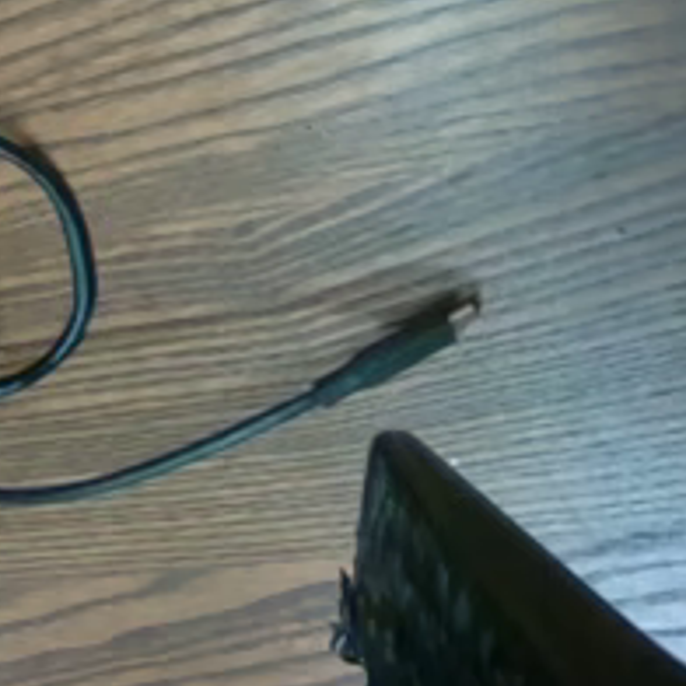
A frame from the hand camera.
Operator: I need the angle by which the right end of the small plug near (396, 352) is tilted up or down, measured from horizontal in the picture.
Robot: 30 deg up.
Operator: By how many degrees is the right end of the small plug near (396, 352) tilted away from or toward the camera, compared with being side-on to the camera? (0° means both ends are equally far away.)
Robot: 25 deg toward.
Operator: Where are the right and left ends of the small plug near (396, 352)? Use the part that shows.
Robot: (479, 304) and (314, 400)
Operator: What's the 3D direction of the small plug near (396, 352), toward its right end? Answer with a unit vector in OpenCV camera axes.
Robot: x=0.76, y=-0.47, z=-0.44
